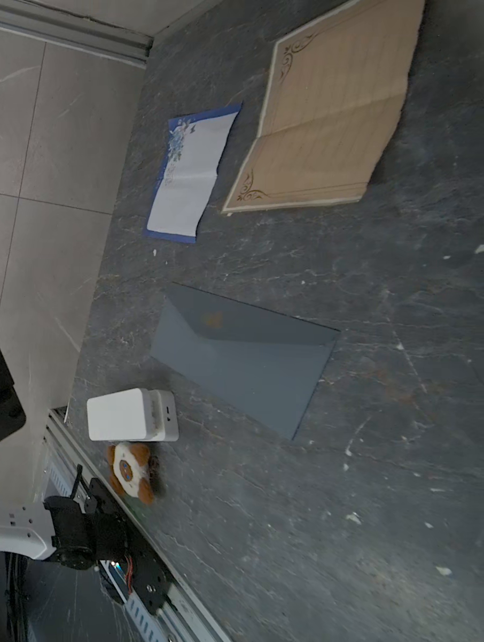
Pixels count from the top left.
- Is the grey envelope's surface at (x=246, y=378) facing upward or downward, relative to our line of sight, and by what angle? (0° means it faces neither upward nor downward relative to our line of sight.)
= 1° upward
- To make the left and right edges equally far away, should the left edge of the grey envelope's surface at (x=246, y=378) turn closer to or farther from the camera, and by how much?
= turn it 41° closer to the camera
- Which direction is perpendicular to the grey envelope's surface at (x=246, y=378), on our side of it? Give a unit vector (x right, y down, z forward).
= [-0.66, -0.07, -0.75]
